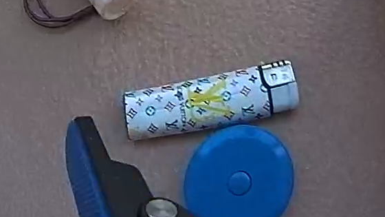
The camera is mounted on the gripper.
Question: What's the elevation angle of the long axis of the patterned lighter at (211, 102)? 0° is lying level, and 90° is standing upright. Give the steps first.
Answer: Ends: right (297, 82); left (124, 118)
Axis, left to right (right, down, forward): (0.98, -0.17, -0.04)
Up: (-0.07, -0.15, -0.99)
Result: 0°

